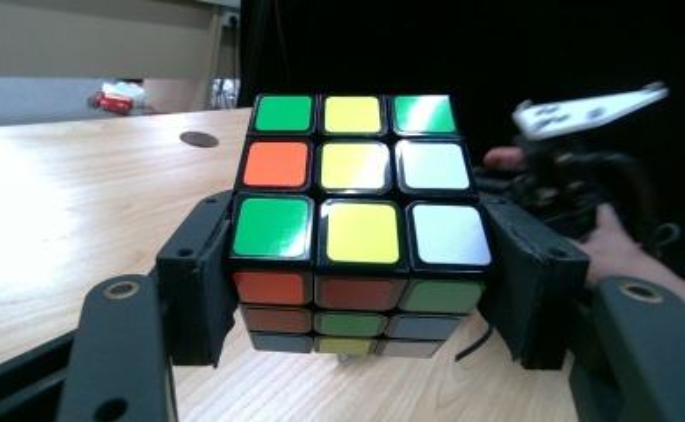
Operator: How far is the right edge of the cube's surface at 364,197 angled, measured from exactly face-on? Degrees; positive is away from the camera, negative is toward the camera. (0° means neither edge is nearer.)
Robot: 6
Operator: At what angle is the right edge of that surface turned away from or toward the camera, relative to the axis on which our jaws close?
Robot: 1° toward the camera
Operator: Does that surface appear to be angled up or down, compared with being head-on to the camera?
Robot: up
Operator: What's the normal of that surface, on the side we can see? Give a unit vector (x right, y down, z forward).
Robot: (0.04, -0.55, -0.84)
